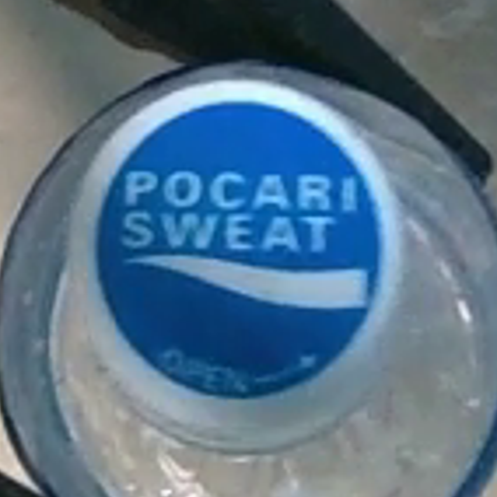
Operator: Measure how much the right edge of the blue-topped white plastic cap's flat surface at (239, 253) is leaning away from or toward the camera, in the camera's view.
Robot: 1 degree toward
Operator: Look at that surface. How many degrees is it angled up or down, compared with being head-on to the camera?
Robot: 7 degrees up
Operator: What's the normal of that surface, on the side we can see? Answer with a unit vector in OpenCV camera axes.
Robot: (-0.01, -0.13, -0.99)
